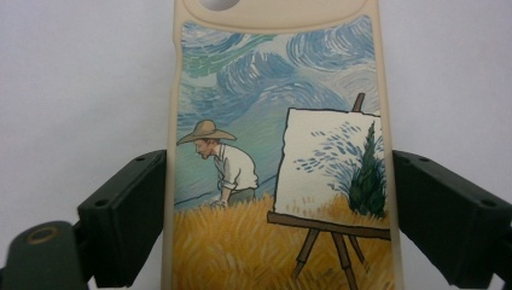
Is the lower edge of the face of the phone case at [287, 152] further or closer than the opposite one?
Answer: Closer
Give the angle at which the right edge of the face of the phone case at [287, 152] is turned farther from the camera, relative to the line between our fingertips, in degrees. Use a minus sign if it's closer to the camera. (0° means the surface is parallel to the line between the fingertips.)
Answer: 0
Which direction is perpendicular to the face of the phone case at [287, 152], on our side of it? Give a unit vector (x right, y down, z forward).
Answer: [0.00, -0.18, -0.98]
